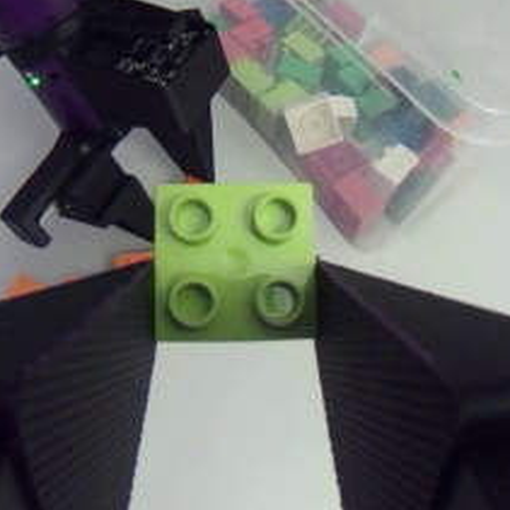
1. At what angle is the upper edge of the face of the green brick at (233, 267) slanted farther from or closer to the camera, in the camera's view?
1 deg farther from the camera
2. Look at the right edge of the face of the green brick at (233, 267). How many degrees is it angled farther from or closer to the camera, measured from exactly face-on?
0 deg
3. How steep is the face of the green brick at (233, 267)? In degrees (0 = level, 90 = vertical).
24 deg
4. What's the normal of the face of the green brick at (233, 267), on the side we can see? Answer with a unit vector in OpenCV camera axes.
x=0.04, y=-0.03, z=-1.00
